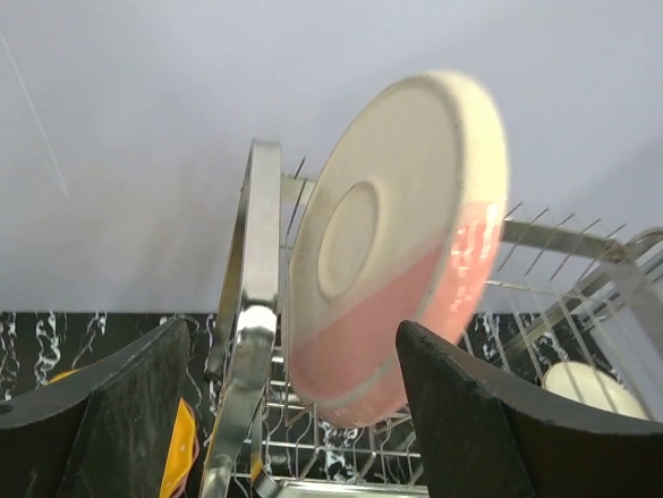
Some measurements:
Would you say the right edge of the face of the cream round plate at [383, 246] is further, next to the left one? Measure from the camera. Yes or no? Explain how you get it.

Normal (right, down, forward): (-0.88, -0.27, -0.39)
Result: No.

